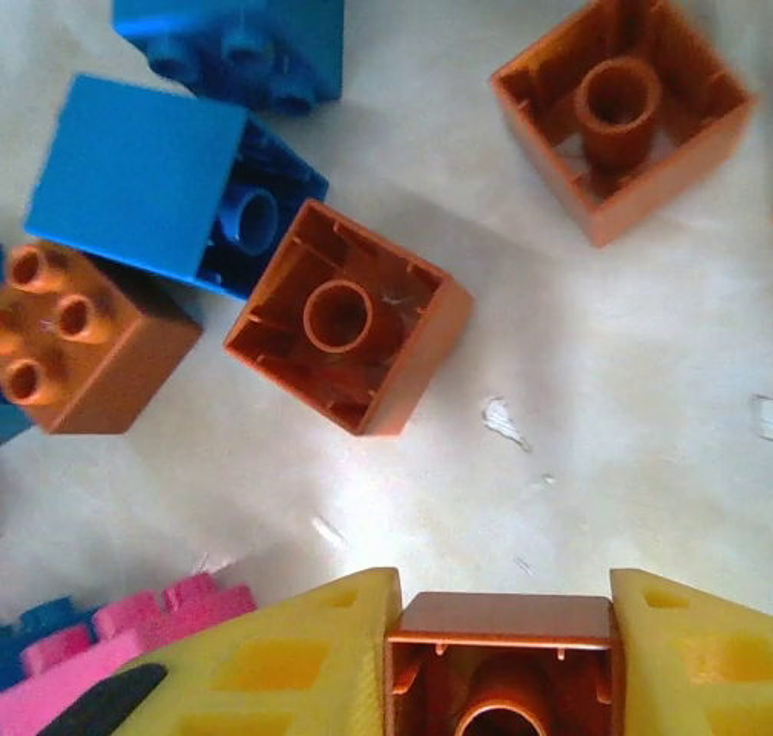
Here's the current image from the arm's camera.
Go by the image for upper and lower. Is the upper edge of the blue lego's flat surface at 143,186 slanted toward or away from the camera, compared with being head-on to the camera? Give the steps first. Normal (right, down, forward): [-0.36, -0.13, -0.92]
Result: away
